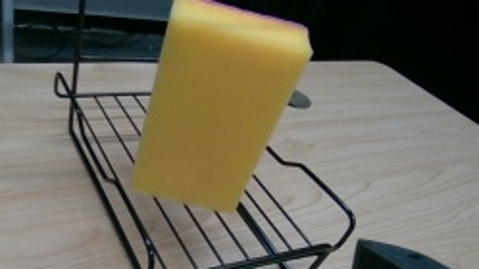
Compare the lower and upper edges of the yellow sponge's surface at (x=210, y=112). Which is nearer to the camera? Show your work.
Normal (right, down, forward): [0.12, 0.50, -0.86]
Result: upper
